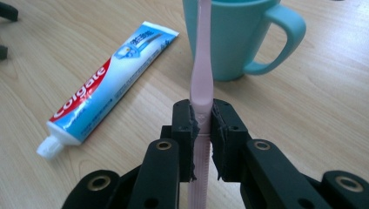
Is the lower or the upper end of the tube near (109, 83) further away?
The upper end
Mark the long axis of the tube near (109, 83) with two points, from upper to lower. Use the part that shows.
(166, 19) and (43, 157)
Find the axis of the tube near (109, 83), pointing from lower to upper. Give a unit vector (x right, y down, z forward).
x=0.43, y=-0.75, z=0.49
